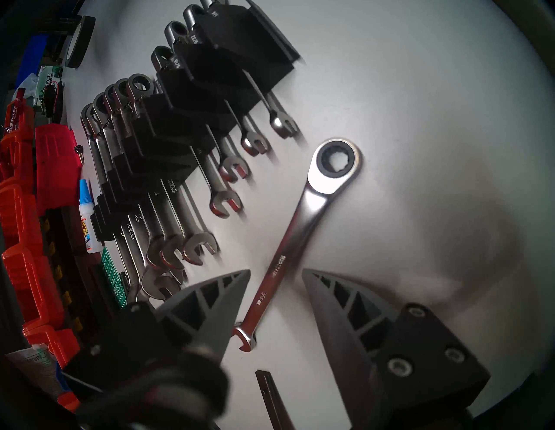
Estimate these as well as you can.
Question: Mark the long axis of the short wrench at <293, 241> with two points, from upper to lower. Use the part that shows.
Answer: <347, 140> and <235, 346>

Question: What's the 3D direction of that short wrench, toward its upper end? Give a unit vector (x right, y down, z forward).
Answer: (0.40, -0.84, -0.36)

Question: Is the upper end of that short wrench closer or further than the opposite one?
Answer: closer

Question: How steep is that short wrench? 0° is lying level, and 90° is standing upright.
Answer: 1 degree

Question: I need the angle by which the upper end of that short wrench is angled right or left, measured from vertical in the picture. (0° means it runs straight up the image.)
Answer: 28 degrees right

